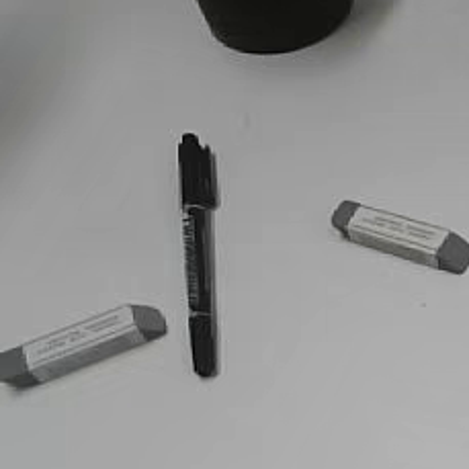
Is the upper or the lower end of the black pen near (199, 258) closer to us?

lower

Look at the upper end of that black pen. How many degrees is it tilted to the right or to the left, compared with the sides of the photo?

3° left

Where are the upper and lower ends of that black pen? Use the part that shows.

(193, 134) and (204, 377)

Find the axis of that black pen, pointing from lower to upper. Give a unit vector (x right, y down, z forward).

[-0.02, -0.73, 0.68]

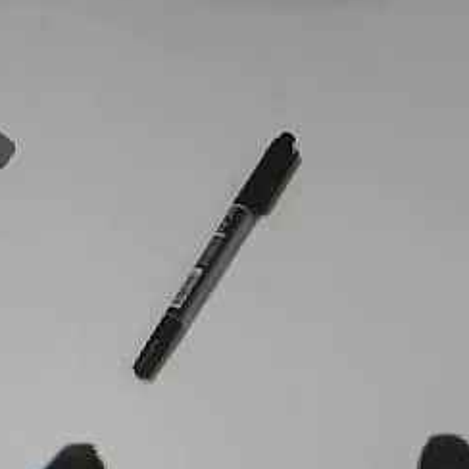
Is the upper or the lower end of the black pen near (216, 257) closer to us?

lower

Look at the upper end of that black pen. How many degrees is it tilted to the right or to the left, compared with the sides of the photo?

33° right

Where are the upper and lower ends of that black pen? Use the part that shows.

(294, 137) and (138, 376)

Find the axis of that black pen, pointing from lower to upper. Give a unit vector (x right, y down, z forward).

[0.48, -0.73, 0.49]

